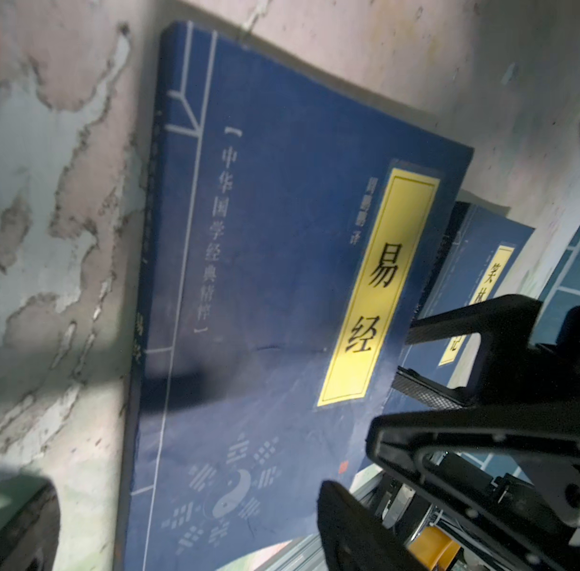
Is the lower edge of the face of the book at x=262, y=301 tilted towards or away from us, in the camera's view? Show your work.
Normal (right, down, forward): (0.68, 0.30, -0.67)
Result: away from us
